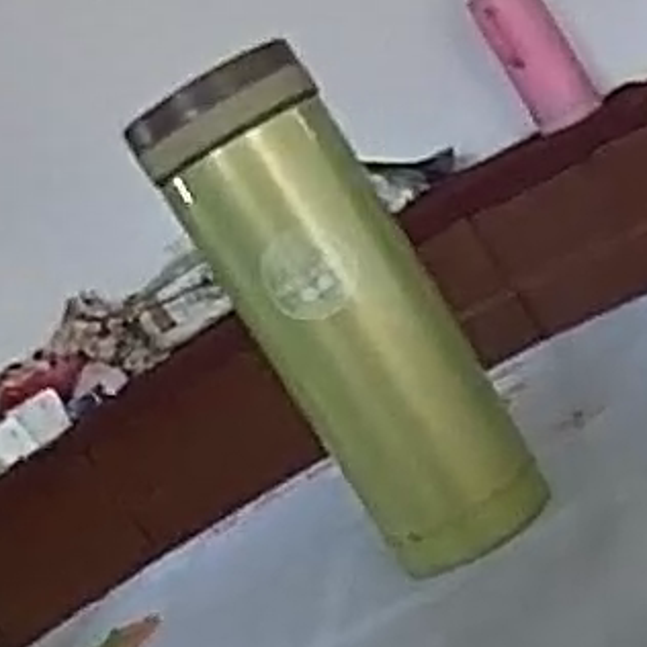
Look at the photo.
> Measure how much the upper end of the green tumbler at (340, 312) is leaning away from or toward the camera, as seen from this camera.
Toward by 6°
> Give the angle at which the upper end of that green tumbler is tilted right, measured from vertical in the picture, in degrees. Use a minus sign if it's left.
-31
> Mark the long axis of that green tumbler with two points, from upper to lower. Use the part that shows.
(196, 78) and (483, 552)
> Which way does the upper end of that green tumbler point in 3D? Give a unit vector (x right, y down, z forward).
[-0.51, -0.86, -0.09]
